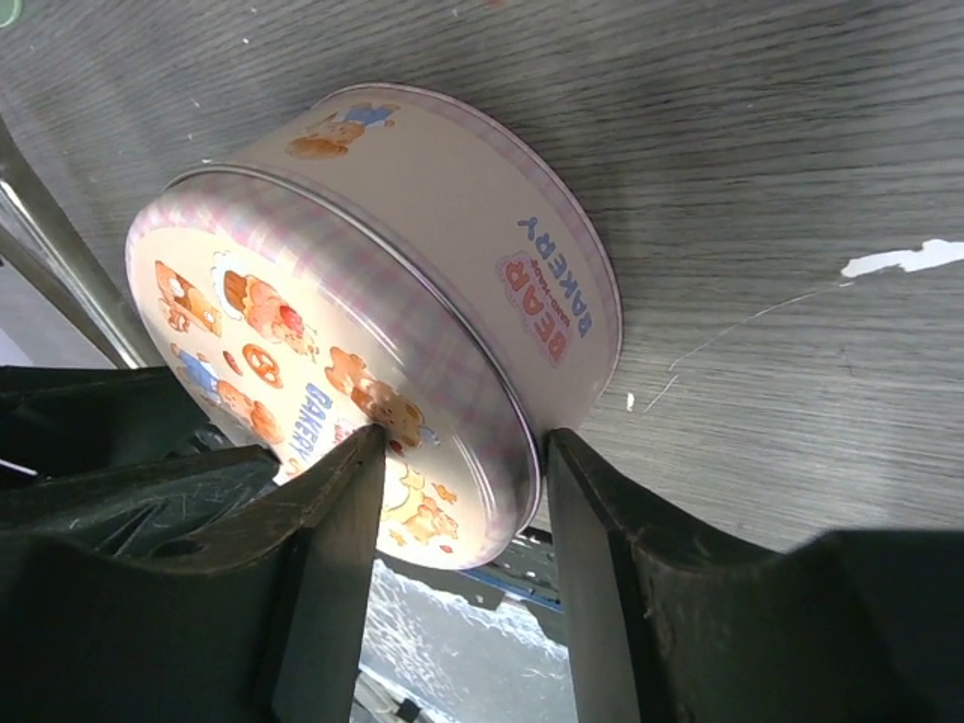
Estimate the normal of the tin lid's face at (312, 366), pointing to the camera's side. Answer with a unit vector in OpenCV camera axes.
[-0.50, 0.61, -0.61]

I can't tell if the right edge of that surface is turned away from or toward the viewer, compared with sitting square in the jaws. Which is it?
toward

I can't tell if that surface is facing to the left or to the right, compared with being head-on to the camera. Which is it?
left

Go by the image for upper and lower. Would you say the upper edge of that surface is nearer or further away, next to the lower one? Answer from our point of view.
nearer

